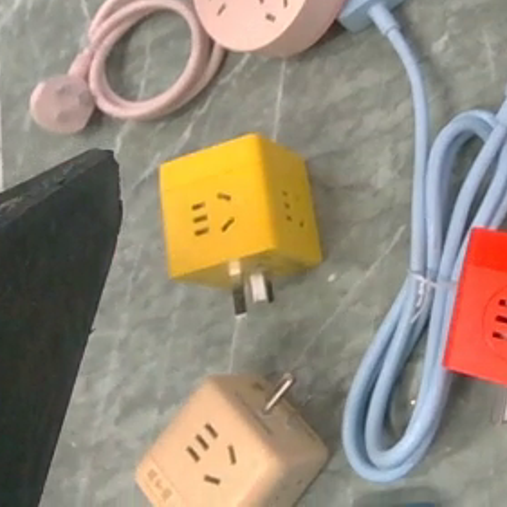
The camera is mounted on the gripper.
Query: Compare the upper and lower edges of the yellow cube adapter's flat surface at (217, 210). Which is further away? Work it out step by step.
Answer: Normal (right, down, forward): (-0.47, -0.12, -0.87)
Result: The upper edge
